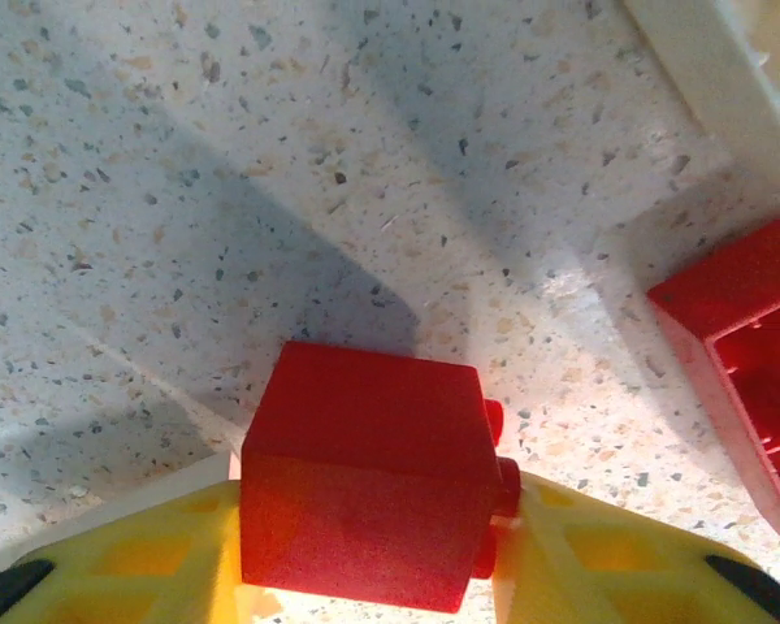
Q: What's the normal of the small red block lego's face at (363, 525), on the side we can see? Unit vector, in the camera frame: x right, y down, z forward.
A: [-0.03, 0.40, -0.91]
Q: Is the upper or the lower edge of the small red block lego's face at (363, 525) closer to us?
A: Upper
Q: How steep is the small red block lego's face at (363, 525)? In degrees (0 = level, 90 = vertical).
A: 2°
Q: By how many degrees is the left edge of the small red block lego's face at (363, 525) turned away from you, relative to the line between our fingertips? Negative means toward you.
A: 4
